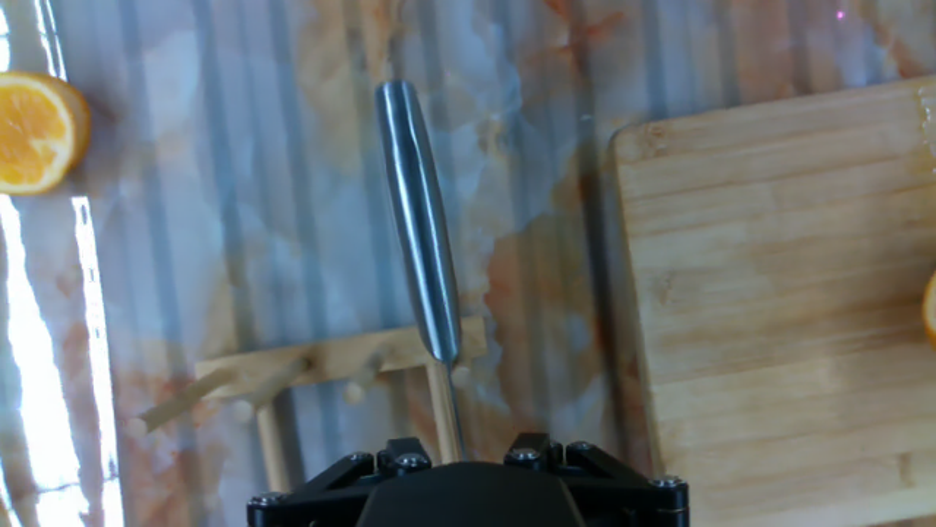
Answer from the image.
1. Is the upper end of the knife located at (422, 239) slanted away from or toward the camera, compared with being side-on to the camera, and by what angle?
toward by 1°
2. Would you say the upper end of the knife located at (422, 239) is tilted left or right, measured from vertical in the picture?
left
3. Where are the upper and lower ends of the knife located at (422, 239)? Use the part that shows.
(390, 81) and (453, 391)
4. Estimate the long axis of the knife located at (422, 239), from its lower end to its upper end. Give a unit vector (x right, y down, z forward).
(-0.19, -0.98, -0.07)
